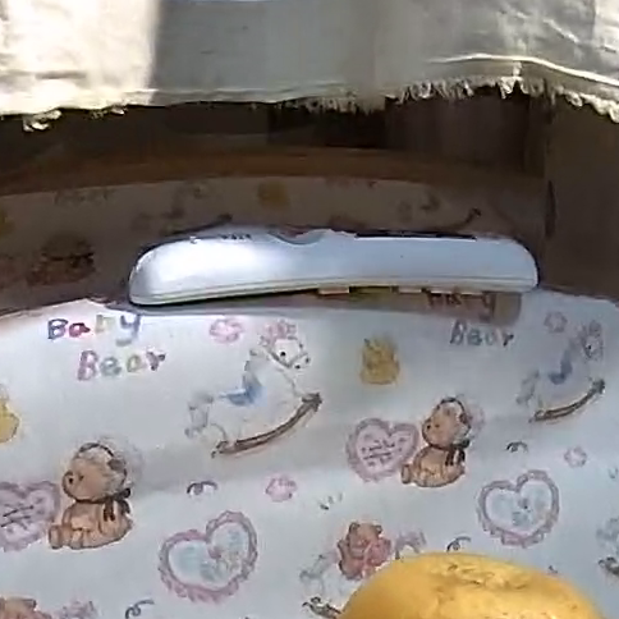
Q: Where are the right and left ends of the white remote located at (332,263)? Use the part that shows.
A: (538,272) and (126,277)
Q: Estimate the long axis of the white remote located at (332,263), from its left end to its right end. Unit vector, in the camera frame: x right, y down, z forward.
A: (0.98, -0.02, 0.19)
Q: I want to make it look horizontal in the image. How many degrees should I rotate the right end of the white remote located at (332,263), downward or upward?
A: Turn it 1 degree downward.
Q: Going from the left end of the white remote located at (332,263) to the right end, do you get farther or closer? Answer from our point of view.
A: Farther.
